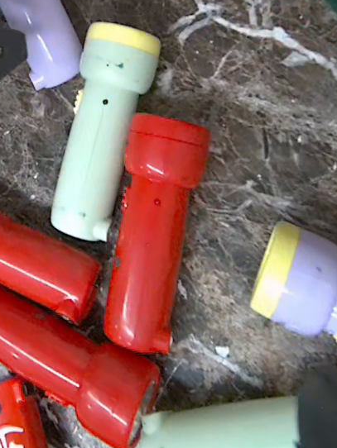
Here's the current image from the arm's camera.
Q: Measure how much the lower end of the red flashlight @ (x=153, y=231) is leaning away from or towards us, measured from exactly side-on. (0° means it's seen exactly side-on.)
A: away by 8°
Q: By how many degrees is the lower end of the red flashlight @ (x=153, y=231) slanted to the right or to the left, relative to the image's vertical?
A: left by 11°
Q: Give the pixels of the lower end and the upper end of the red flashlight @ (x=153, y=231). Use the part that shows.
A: (x=130, y=350) and (x=175, y=119)
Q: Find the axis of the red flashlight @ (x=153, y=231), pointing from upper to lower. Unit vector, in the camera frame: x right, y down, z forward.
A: x=-0.22, y=0.97, z=0.12
